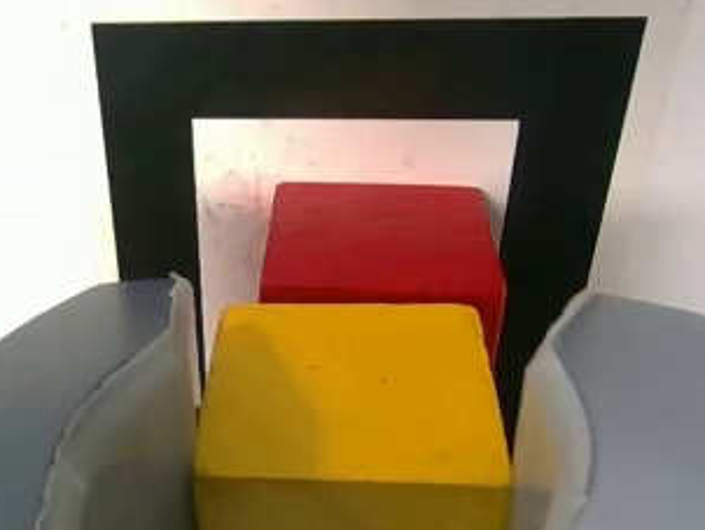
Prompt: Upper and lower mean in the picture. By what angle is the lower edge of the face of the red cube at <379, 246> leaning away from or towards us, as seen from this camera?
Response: 61 degrees towards us.

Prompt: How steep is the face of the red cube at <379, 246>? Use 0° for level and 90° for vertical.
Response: 89 degrees.

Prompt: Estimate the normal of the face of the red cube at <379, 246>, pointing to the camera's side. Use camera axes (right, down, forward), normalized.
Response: [0.04, -0.87, -0.50]

